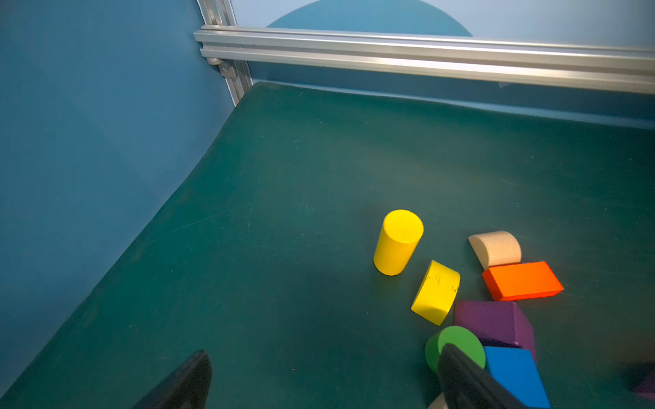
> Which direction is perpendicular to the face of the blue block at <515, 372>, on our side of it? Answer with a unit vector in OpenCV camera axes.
(-0.08, -0.60, -0.79)
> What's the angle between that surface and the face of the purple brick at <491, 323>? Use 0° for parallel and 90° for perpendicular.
42 deg
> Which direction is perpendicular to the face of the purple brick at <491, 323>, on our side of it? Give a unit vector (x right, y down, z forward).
(-0.68, -0.62, -0.39)
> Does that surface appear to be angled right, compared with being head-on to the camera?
No
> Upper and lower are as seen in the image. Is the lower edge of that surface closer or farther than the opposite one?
Closer
